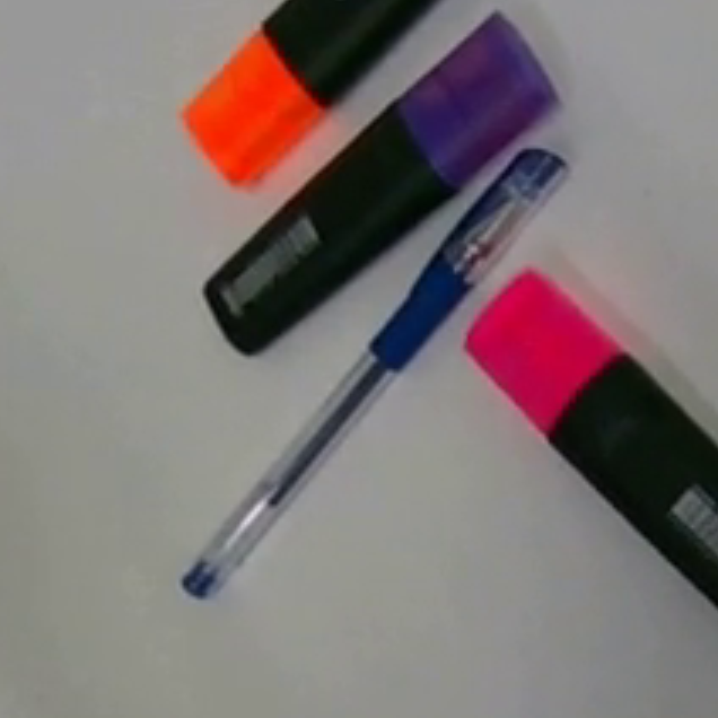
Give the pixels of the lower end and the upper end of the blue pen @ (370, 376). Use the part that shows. (192, 595) and (554, 151)
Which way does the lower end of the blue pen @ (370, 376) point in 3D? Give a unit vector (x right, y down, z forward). (-0.61, 0.74, 0.29)
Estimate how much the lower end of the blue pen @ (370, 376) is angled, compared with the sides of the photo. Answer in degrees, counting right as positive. -39
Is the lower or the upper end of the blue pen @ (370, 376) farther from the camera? lower
